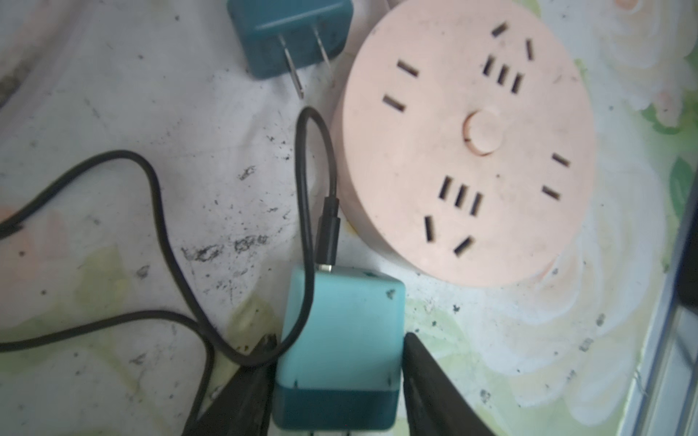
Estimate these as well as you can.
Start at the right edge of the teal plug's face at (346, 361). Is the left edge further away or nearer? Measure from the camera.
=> nearer
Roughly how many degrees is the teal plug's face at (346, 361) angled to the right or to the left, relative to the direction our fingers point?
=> 7 deg to the right
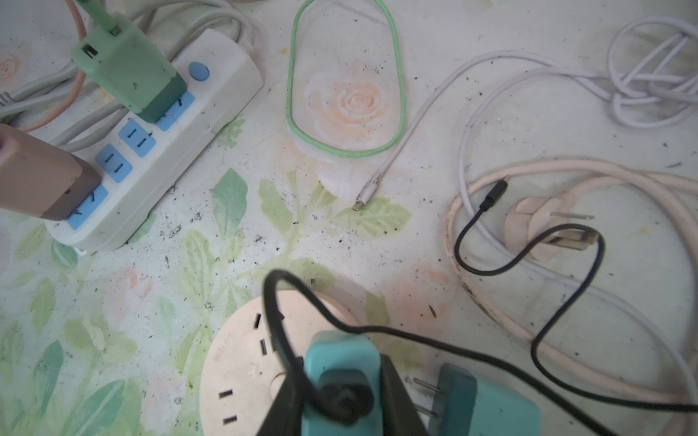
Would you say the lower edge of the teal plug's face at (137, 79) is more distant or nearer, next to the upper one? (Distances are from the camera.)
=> more distant
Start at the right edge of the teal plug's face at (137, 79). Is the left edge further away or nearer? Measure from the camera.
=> nearer
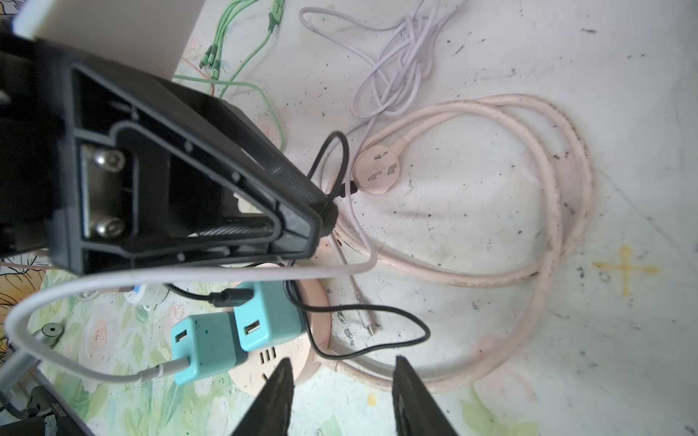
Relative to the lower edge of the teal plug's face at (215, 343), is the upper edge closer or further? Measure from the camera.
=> further
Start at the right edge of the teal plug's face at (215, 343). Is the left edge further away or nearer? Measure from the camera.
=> nearer
